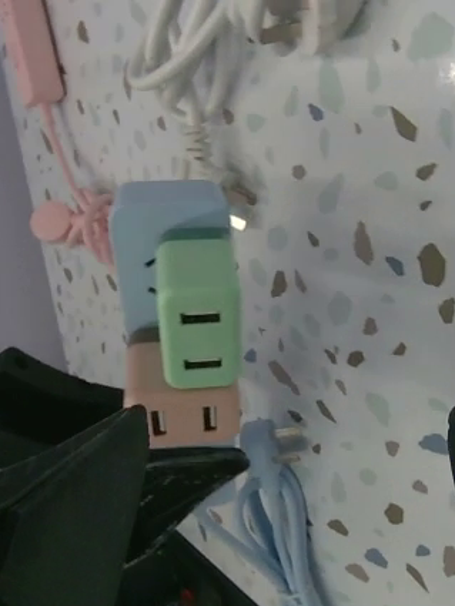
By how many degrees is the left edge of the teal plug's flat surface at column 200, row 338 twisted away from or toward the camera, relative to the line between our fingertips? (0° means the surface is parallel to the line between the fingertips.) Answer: Toward by 13°
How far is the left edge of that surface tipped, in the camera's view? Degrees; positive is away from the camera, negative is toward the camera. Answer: -4
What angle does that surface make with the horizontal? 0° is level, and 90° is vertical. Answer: 61°
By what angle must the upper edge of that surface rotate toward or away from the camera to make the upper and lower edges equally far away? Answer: Turn it away from the camera by 29°
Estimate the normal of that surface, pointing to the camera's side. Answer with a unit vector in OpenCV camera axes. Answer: x=0.10, y=0.43, z=-0.90
